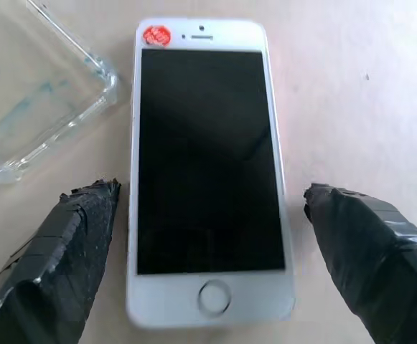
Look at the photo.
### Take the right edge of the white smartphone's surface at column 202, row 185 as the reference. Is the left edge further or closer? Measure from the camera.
closer

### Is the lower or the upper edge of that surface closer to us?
lower

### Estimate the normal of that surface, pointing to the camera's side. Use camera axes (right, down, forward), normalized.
[0.17, -0.30, -0.94]

